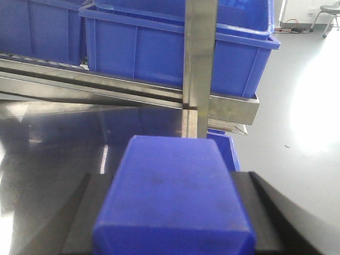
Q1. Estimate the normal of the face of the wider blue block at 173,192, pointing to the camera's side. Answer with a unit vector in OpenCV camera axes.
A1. [0.00, -0.90, -0.43]

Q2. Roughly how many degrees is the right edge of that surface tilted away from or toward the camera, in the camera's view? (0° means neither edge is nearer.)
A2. Away by 1°.

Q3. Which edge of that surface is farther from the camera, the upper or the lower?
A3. Upper.

